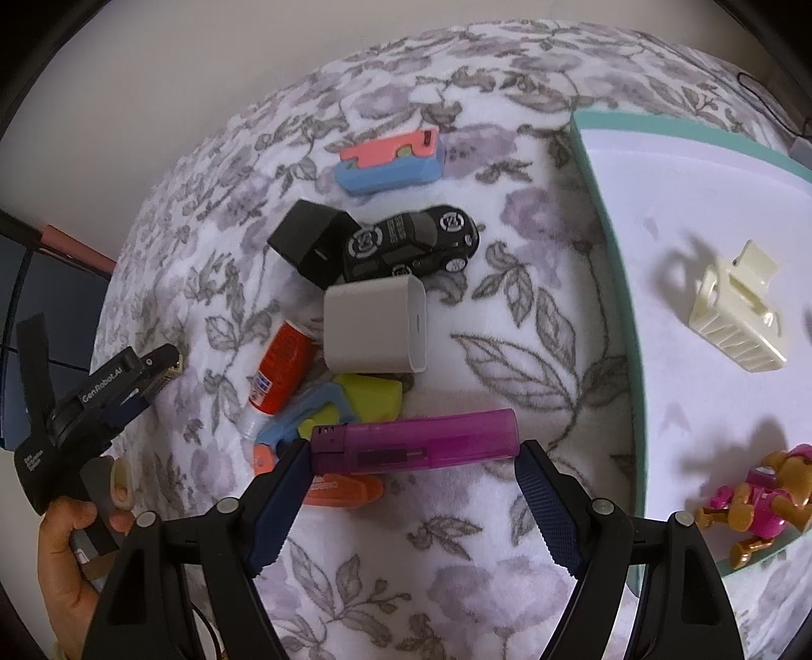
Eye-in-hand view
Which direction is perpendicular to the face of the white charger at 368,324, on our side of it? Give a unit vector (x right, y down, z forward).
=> x=-0.34, y=-0.12, z=-0.93
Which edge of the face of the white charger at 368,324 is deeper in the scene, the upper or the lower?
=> The upper edge
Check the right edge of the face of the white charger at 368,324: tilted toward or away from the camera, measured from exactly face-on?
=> Toward the camera
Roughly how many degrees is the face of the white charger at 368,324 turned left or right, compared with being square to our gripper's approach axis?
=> Left by 20 deg
